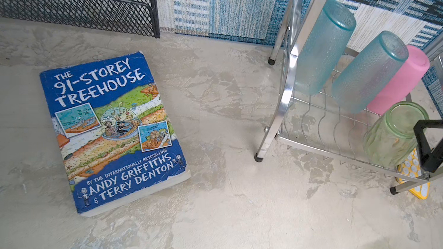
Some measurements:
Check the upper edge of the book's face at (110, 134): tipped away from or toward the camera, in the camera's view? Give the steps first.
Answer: Normal (right, down, forward): (0.03, -0.52, -0.85)
Result: Away
